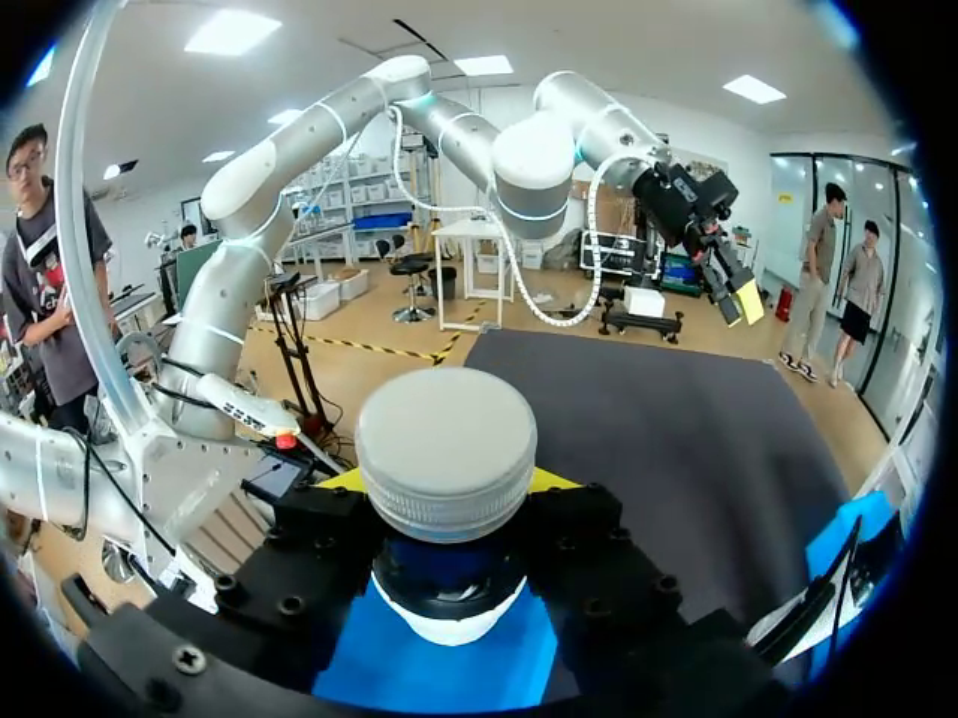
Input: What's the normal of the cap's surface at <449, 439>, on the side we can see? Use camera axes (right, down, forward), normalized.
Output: x=0.05, y=-0.71, z=-0.70
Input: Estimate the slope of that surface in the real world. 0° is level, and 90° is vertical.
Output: 14 degrees
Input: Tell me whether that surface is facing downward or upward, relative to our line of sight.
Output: upward
